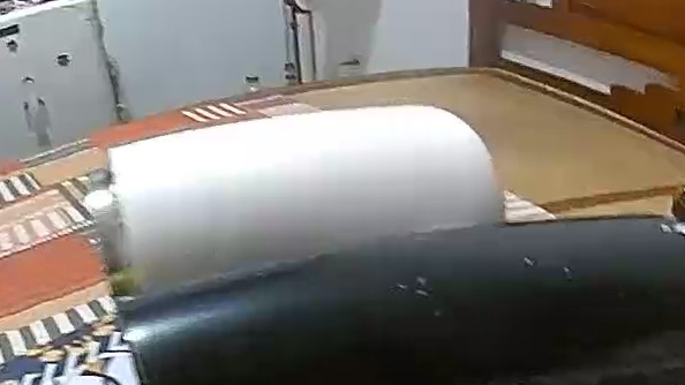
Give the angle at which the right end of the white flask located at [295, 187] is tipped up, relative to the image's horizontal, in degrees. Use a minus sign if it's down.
11
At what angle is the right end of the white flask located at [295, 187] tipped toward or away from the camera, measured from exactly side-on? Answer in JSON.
{"direction": "away", "degrees": 14}
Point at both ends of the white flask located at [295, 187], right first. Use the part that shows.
[496, 160] and [98, 237]
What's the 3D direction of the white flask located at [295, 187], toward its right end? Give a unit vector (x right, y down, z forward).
(0.94, -0.19, 0.28)
